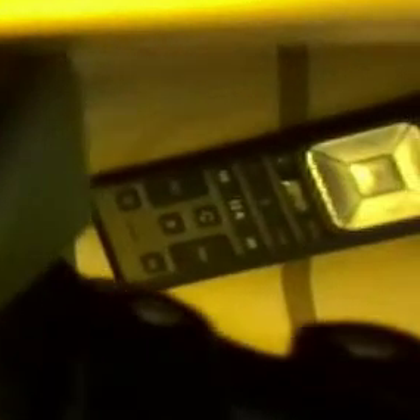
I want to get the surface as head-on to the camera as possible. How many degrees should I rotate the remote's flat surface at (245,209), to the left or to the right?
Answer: turn it 11 degrees to the right
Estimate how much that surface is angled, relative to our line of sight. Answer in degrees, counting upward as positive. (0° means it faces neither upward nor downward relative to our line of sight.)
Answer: -3
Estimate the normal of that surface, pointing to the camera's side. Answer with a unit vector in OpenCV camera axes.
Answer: (-0.21, 0.06, -0.98)
